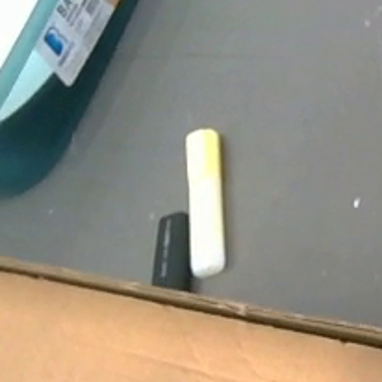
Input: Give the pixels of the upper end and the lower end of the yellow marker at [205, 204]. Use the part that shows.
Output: [202, 128] and [208, 277]
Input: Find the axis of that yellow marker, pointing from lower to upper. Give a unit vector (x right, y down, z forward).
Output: (0.00, -0.82, 0.58)
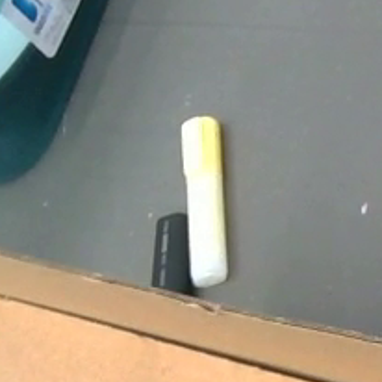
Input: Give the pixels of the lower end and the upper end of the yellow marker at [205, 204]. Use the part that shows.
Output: [211, 286] and [200, 116]
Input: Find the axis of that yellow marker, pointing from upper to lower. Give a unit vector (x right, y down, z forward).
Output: (0.00, 0.85, -0.53)
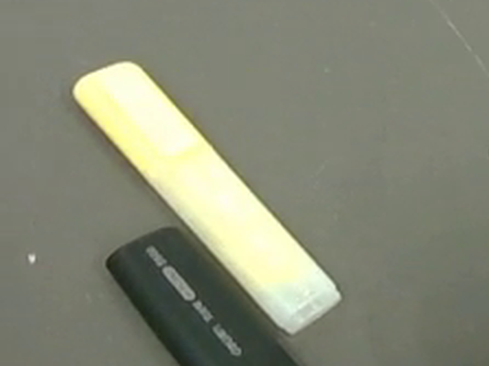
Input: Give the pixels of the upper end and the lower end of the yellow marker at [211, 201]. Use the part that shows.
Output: [96, 70] and [316, 318]
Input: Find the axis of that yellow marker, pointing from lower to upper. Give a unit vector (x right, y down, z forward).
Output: (-0.59, -0.75, 0.30)
